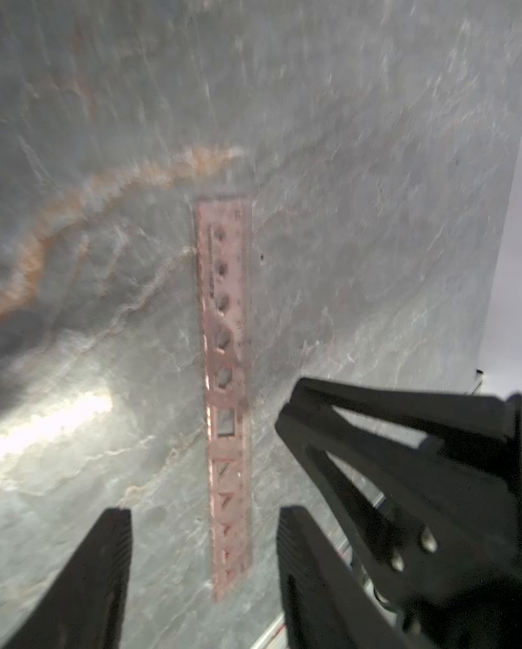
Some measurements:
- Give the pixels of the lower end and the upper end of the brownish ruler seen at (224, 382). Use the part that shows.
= (232, 599) and (217, 197)
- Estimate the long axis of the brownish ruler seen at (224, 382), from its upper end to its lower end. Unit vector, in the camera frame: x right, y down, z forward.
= [0.00, 0.94, 0.33]
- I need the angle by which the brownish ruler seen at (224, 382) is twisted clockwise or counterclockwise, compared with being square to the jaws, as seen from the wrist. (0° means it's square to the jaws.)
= 3 degrees counterclockwise.
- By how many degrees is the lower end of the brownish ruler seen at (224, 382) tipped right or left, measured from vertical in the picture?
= 2 degrees right.
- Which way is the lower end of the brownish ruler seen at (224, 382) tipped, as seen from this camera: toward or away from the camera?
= Away.
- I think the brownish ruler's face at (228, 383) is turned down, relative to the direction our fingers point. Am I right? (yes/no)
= No.
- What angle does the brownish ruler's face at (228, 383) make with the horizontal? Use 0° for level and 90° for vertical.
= 0 degrees.
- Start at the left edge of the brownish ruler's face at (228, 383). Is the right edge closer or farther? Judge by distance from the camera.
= Farther.
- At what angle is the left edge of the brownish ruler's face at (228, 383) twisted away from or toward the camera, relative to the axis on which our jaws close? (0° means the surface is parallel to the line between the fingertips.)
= 40 degrees toward.
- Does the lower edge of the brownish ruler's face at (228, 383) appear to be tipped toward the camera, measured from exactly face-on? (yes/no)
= No.
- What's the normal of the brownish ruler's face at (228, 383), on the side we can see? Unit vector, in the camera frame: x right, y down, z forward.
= [0.76, 0.21, -0.61]
